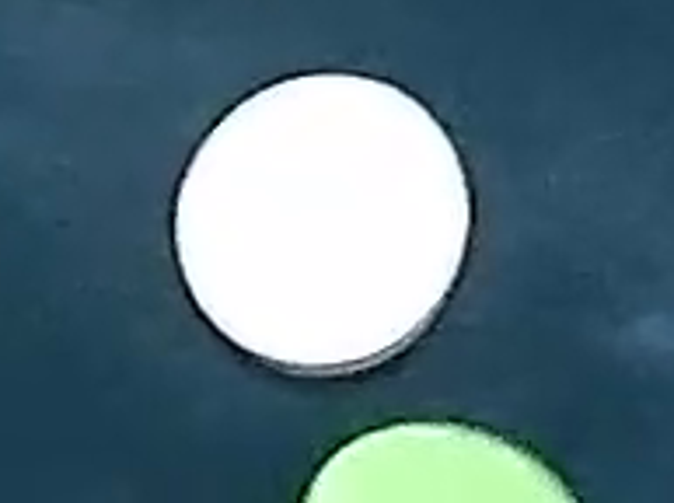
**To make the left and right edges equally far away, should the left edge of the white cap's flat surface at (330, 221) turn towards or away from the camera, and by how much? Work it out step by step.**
Normal (right, down, forward): x=0.10, y=-0.38, z=-0.92
Result: turn it 6 degrees away from the camera

